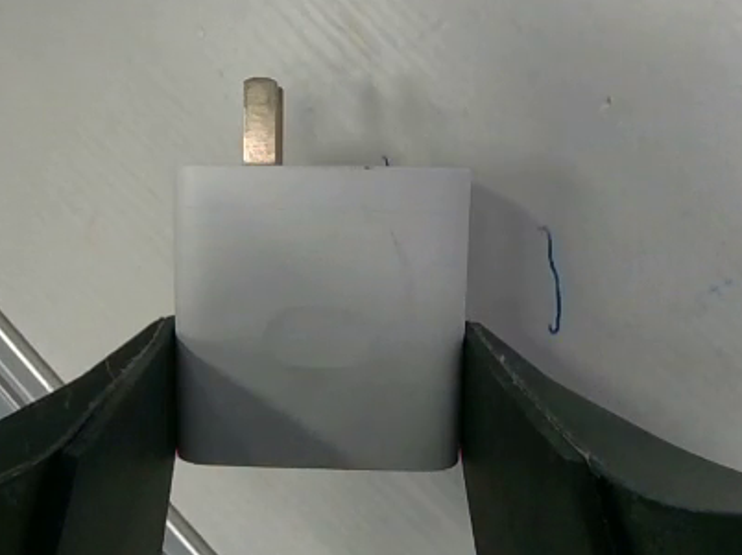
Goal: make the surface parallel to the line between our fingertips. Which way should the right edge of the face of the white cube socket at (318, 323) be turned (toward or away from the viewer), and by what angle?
turn it 2 degrees away from the viewer
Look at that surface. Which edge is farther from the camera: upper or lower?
lower
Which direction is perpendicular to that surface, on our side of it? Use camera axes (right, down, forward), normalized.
x=0.02, y=0.13, z=-0.99
